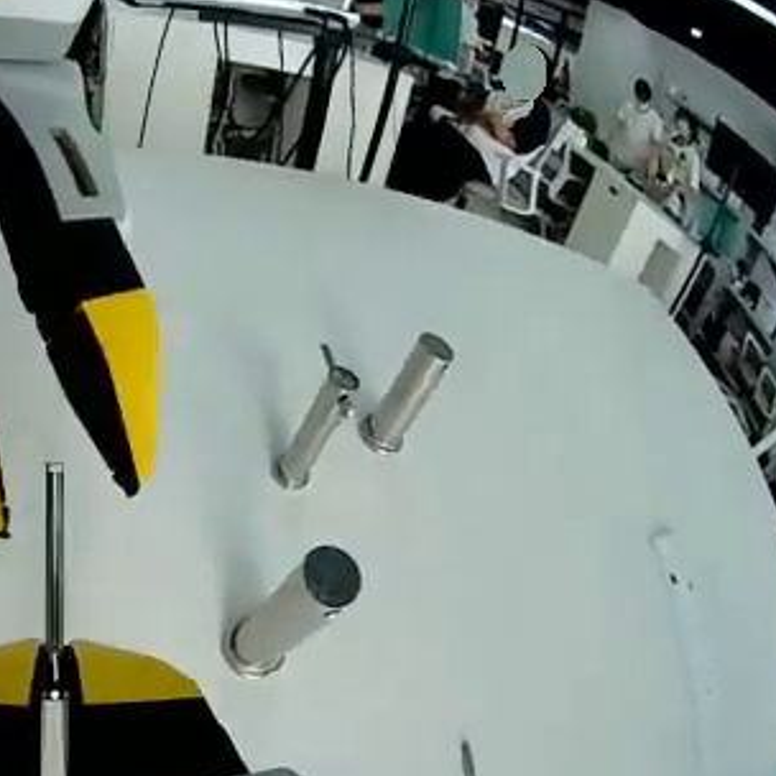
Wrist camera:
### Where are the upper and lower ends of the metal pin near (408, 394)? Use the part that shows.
(442, 339) and (371, 448)

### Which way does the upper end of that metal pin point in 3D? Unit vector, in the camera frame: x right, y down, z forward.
[0.47, -0.69, -0.55]

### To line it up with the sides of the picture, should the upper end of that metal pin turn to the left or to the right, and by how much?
turn it left by 33°

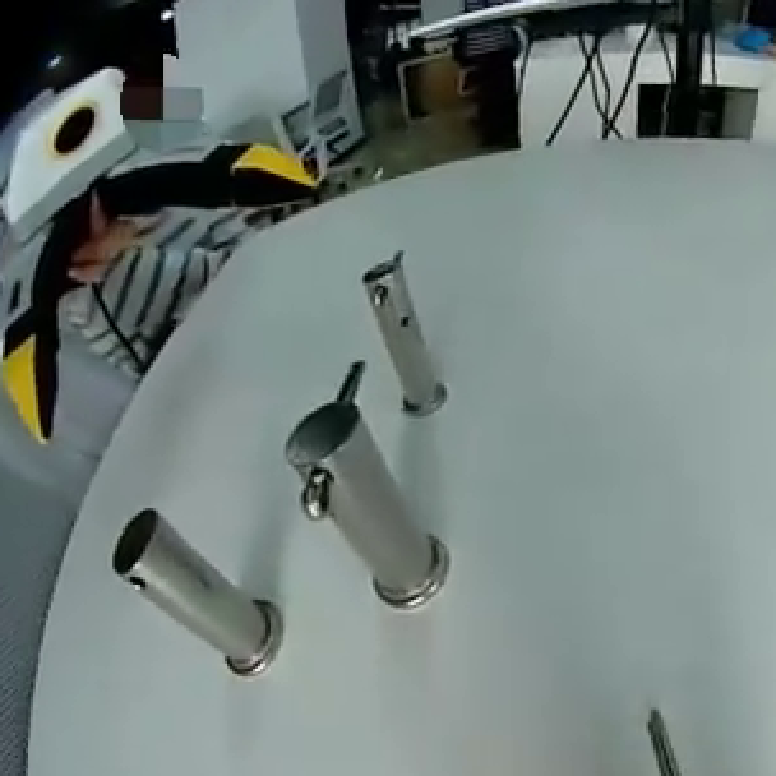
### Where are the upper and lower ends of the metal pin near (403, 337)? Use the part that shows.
(377, 261) and (432, 412)

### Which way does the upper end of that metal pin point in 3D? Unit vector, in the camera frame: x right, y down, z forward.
[-0.36, -0.73, -0.59]

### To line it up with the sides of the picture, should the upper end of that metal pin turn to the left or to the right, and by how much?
turn it right by 20°

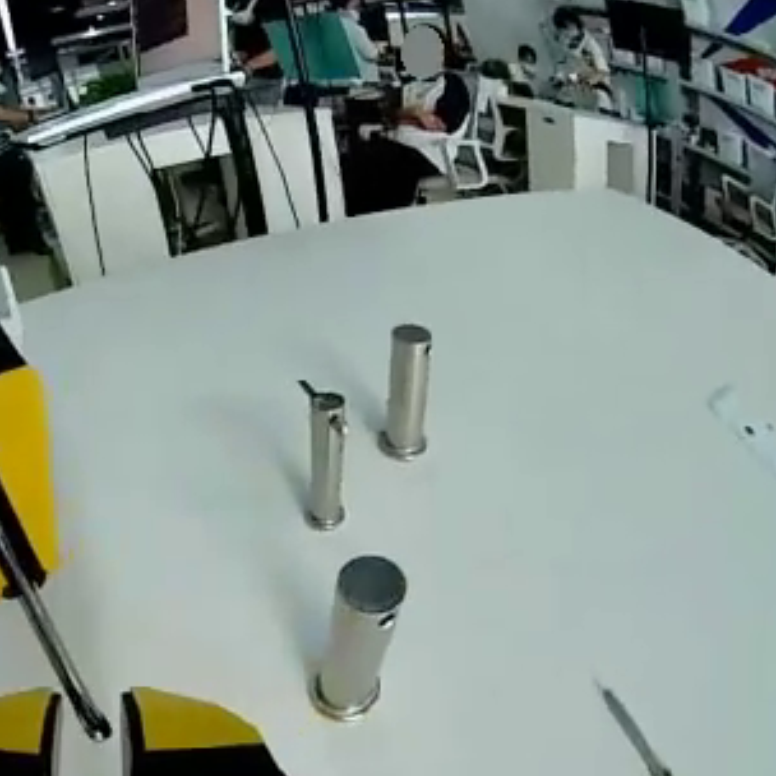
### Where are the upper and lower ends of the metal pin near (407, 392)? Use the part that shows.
(412, 324) and (399, 459)

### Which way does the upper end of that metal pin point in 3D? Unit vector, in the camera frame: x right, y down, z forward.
[0.08, -0.85, -0.53]

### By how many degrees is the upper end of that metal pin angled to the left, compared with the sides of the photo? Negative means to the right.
-5

